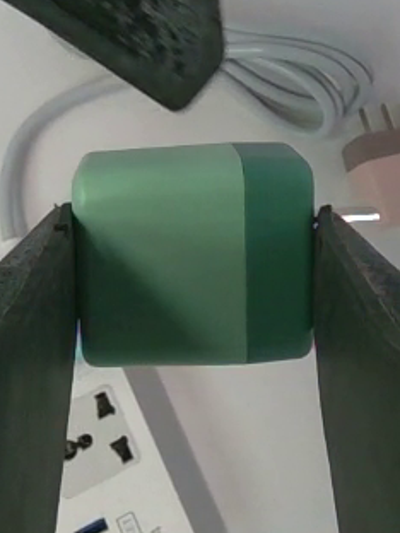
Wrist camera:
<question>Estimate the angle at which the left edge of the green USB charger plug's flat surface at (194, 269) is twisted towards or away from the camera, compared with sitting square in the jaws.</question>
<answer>towards by 3 deg</answer>
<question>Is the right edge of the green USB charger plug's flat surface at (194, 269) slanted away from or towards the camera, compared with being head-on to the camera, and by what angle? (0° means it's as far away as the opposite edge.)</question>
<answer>away by 2 deg</answer>
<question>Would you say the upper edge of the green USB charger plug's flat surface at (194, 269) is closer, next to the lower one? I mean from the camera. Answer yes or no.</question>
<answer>yes</answer>
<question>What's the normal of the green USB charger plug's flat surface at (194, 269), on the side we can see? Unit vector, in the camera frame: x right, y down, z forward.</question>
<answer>[0.04, 0.32, -0.95]</answer>
